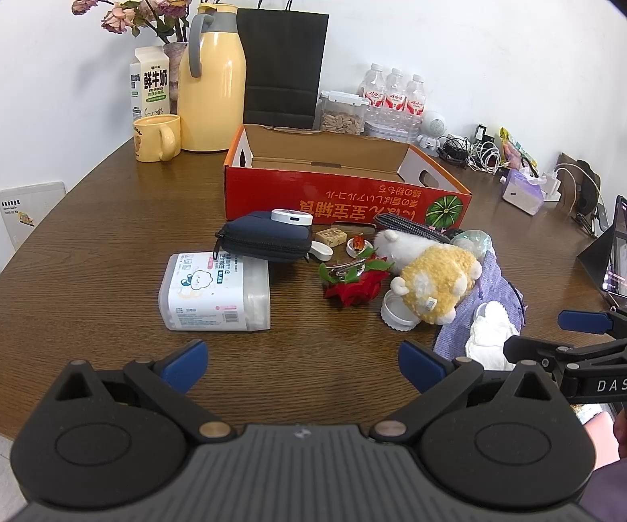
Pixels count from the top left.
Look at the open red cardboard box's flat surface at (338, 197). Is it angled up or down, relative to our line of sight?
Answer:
Down
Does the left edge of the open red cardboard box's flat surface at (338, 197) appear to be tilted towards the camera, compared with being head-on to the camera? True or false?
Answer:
True
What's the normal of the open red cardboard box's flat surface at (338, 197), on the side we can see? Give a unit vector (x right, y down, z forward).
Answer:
(0.12, 0.65, -0.75)
